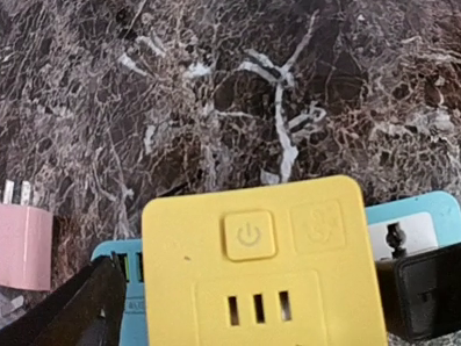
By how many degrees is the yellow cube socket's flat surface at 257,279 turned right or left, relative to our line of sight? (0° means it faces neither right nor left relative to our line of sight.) left by 6°
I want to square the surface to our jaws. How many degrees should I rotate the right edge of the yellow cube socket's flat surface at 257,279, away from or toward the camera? turn it away from the camera by 3°
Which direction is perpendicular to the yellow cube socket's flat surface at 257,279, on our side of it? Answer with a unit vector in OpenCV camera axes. [-0.17, -0.27, -0.95]
